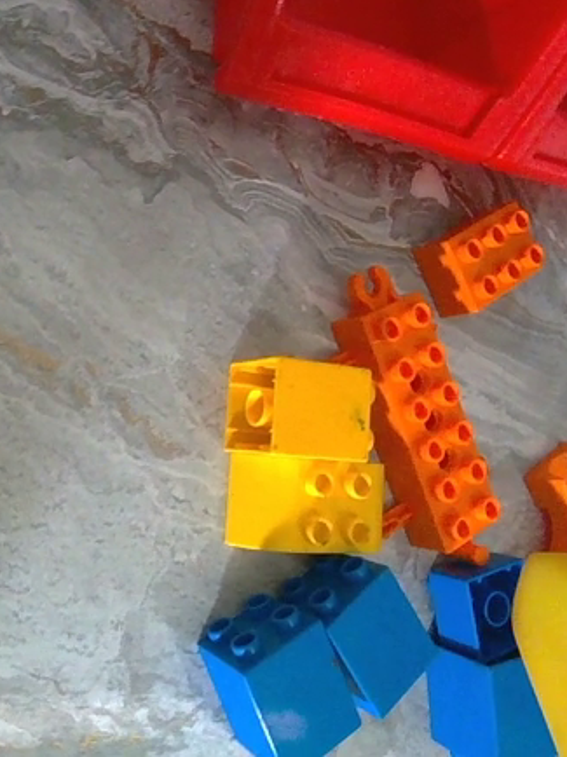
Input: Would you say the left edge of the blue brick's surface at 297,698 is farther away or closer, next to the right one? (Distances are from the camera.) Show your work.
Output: Normal (right, down, forward): x=0.55, y=-0.07, z=-0.83
Result: Closer
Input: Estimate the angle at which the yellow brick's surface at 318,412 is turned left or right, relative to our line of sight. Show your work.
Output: Normal (right, down, forward): x=0.53, y=-0.05, z=-0.84
Result: Right by 35 deg
